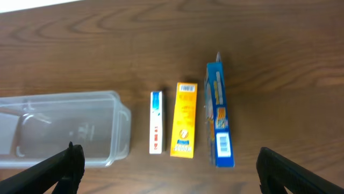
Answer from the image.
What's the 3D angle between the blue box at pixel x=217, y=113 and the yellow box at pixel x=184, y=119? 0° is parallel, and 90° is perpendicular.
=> 7 degrees
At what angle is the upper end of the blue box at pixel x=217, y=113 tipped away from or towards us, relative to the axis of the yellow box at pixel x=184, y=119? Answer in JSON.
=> {"direction": "towards", "degrees": 4}
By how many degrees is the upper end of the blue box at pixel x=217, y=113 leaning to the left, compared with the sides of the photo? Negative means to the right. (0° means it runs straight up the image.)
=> 5
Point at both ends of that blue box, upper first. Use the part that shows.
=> x=213, y=62 and x=221, y=167
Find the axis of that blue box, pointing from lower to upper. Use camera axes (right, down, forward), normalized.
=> [-0.02, -0.97, 0.23]
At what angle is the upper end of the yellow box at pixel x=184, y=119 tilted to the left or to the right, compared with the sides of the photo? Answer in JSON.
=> {"direction": "right", "degrees": 4}
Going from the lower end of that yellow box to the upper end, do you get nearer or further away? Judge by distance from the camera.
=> Further away
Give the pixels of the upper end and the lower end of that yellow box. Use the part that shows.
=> x=187, y=82 and x=181, y=157
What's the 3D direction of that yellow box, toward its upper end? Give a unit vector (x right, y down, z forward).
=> [0.09, -0.96, 0.27]
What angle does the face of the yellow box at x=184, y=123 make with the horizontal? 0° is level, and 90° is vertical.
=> 2 degrees
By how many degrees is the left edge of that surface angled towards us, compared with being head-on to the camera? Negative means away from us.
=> -2
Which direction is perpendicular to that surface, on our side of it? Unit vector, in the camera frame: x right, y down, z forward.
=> [-0.10, -0.27, -0.96]
